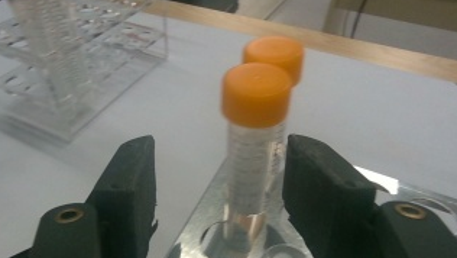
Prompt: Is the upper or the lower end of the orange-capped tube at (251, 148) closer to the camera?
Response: upper

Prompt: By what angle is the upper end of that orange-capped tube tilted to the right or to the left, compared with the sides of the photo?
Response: right by 7 degrees

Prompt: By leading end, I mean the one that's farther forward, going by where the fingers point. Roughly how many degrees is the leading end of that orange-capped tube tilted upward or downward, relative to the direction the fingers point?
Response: down by 64 degrees

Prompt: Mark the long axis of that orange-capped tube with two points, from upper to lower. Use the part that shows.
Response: (261, 63) and (242, 231)

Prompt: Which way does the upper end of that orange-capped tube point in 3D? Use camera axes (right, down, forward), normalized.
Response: (0.03, -0.79, -0.61)

